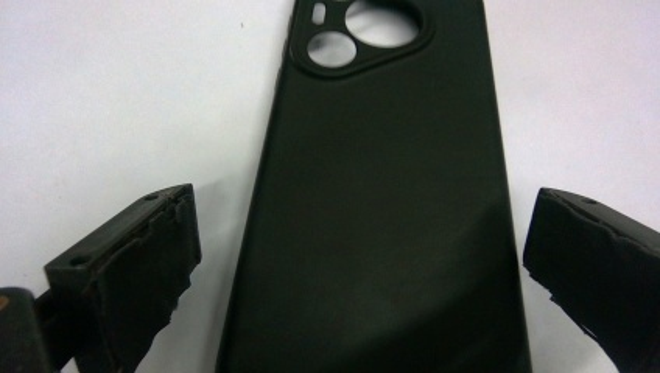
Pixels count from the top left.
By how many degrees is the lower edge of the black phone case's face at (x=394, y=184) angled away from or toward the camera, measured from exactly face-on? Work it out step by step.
Normal (right, down, forward): (0.04, -0.40, -0.92)
Result: Toward by 24°
